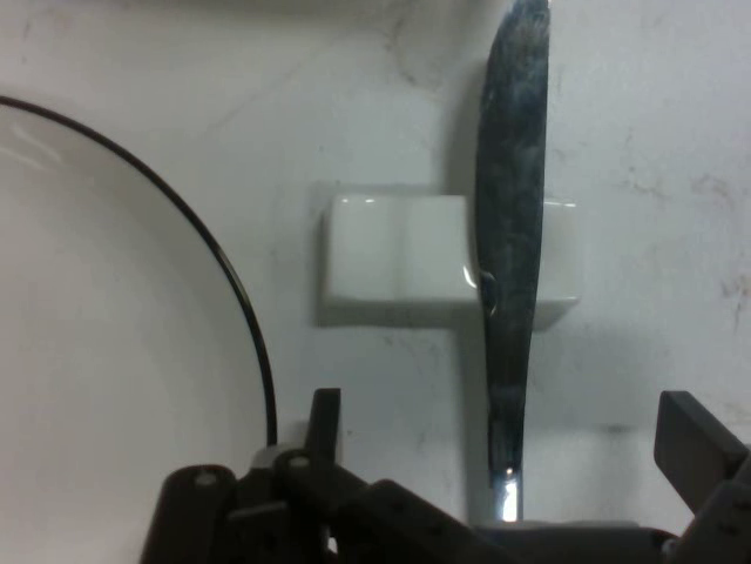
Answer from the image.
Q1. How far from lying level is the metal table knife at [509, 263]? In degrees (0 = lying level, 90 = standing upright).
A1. 9 deg.

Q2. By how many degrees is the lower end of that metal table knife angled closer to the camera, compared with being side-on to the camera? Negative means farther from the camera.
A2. 0

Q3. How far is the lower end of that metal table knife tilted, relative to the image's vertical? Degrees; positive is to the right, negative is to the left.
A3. -2

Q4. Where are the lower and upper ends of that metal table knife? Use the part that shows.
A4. [503, 520] and [518, 0]

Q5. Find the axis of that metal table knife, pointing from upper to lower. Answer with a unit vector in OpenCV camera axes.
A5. (-0.02, 1.00, 0.03)

